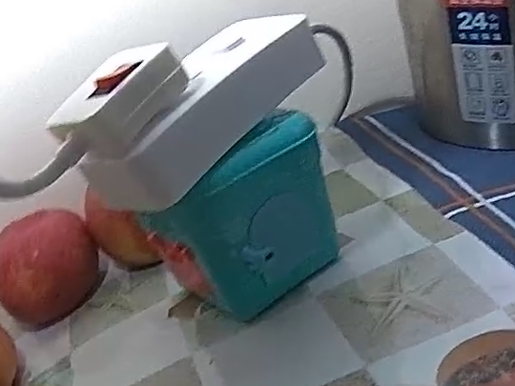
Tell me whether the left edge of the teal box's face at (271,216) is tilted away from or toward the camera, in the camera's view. Toward.
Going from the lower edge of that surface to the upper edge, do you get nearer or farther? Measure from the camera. Nearer.
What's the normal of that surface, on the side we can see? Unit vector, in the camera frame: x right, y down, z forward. x=0.59, y=0.26, z=-0.77
